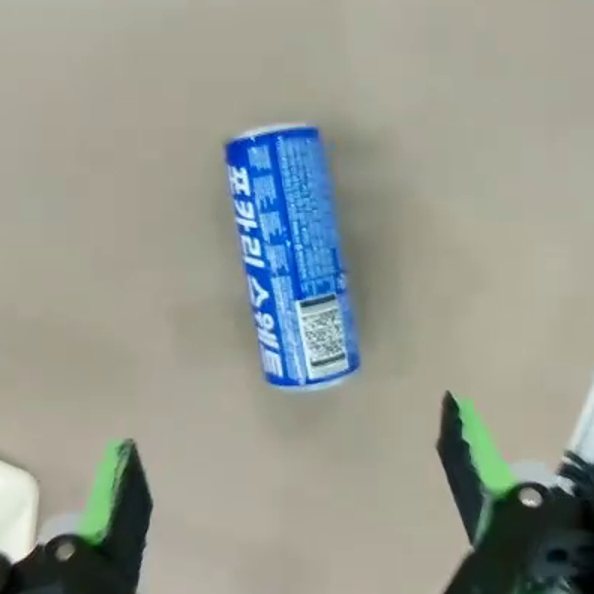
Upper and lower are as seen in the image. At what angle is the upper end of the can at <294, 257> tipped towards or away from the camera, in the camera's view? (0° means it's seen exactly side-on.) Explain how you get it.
Ends: upper <272, 127>; lower <315, 387>
Axis, lower to upper (right, down, forward): (-0.16, -0.98, -0.14)
Result: towards by 4°
